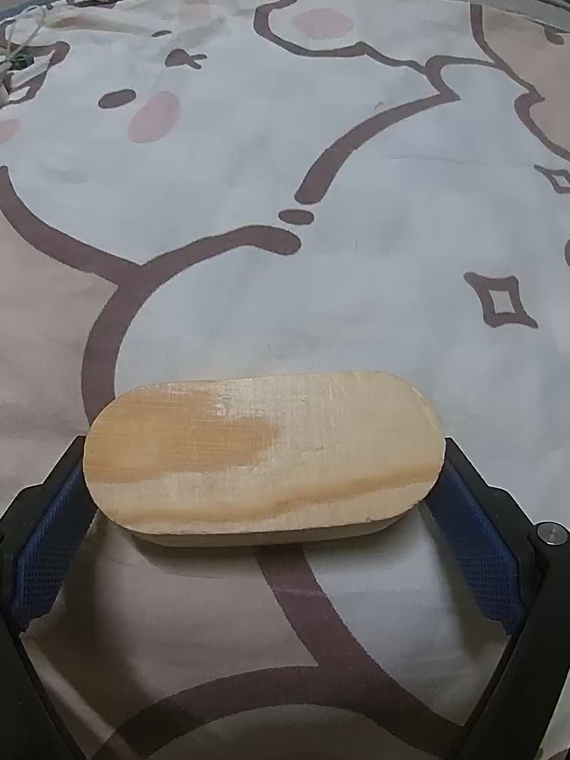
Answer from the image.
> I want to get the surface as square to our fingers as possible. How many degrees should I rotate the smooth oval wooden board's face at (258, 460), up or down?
turn it 45 deg down
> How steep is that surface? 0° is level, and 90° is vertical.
2 deg
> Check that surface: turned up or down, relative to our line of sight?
up
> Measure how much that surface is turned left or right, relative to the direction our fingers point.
2 deg left
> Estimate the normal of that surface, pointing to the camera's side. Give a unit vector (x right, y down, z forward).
x=0.02, y=-0.39, z=-0.92
